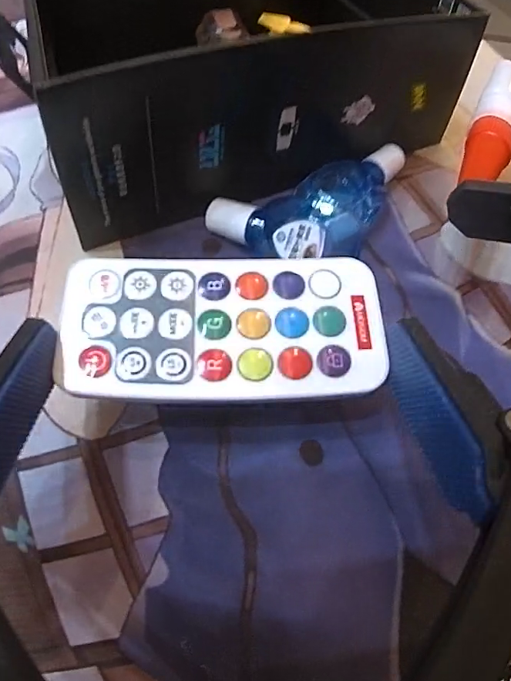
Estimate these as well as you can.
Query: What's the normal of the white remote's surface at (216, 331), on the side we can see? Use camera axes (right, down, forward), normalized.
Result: [0.08, -0.33, -0.94]
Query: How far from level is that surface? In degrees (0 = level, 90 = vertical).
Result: 6°.
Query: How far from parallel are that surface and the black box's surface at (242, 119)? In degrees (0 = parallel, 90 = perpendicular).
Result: 85°.
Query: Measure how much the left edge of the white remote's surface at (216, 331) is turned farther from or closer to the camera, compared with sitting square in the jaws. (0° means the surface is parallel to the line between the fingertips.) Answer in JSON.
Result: {"direction": "none", "degrees": 0}
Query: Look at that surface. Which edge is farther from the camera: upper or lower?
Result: Upper.
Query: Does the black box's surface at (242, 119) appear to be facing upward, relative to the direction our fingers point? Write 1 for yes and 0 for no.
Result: 0
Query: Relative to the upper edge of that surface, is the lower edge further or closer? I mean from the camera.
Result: Further.
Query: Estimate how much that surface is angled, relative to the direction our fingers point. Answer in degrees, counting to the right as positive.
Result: 26
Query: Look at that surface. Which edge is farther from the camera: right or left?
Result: Right.
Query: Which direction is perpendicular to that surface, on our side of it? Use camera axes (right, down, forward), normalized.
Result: [0.42, 0.83, -0.35]
